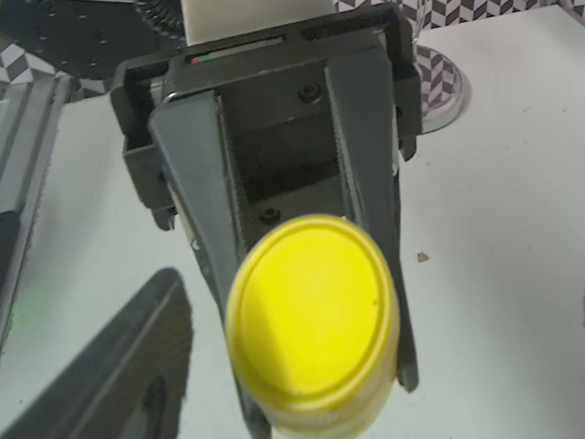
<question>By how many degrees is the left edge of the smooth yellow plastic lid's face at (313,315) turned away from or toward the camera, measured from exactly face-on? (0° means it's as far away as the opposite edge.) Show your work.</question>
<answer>Normal (right, down, forward): (-0.06, -0.28, -0.96)
Result: away from the camera by 2°</answer>
